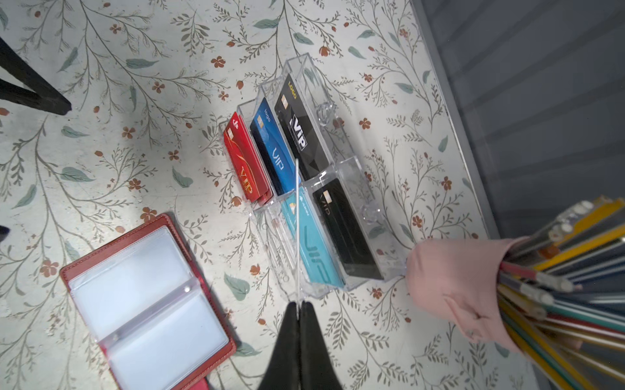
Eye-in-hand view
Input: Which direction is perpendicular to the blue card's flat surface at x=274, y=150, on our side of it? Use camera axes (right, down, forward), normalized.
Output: x=-0.75, y=0.29, z=-0.60
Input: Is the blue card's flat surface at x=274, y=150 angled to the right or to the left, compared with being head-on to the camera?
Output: left
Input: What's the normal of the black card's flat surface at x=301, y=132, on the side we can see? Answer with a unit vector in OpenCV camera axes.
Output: x=-0.78, y=0.33, z=-0.53
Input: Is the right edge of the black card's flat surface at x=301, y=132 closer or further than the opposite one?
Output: closer
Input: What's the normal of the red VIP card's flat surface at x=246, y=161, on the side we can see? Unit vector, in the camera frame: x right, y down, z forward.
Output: x=-0.68, y=0.27, z=-0.69
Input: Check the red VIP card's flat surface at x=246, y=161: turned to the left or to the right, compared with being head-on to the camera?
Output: left
